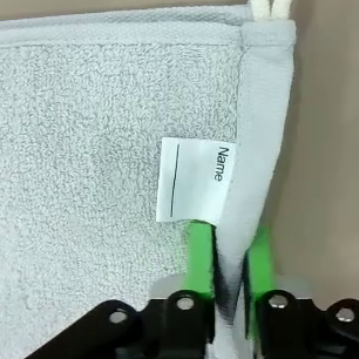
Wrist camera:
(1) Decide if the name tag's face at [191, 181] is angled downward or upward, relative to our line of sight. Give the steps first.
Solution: Normal (right, down, forward): (-0.19, 0.26, -0.94)
Result: down
